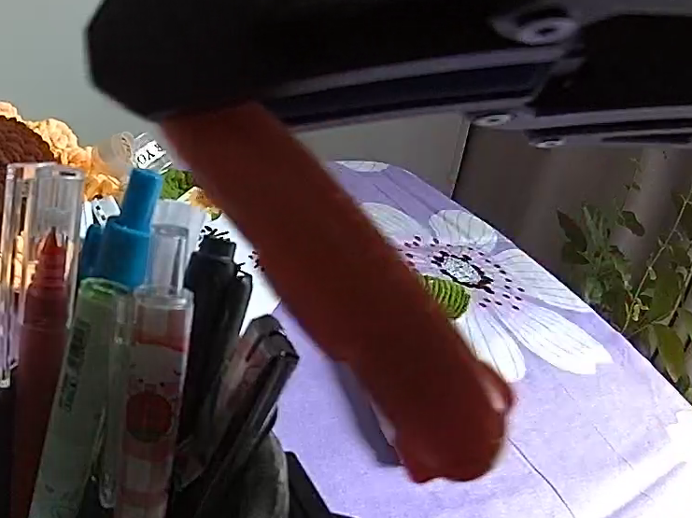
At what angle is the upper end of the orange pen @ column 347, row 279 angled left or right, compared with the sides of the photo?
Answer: 37° left
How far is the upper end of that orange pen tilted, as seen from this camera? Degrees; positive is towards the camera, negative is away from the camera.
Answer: -5
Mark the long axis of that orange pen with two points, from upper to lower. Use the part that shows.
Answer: column 191, row 96 and column 481, row 476
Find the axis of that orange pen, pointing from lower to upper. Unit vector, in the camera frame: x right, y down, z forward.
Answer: [-0.62, -0.77, 0.10]
